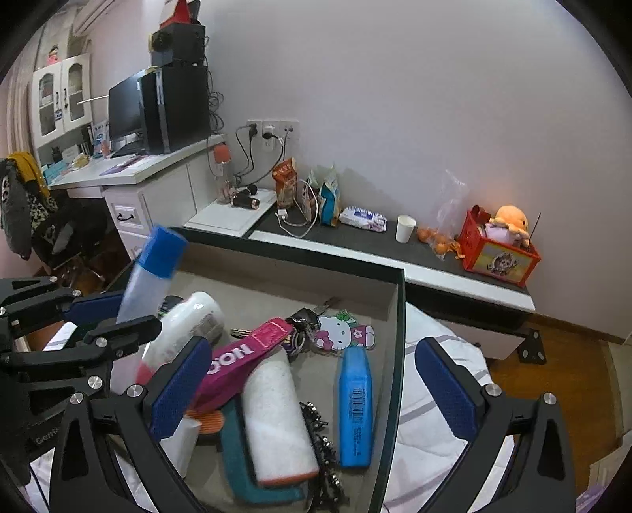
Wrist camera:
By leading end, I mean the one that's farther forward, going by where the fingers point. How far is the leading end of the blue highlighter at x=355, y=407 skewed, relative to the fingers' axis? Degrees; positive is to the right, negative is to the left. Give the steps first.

Ends: upper x=353, y=346; lower x=356, y=467
Axis, lower to upper (right, down, forward): (0.03, -0.66, 0.75)
Fingers: (-0.02, -0.20, 0.98)
Result: 3

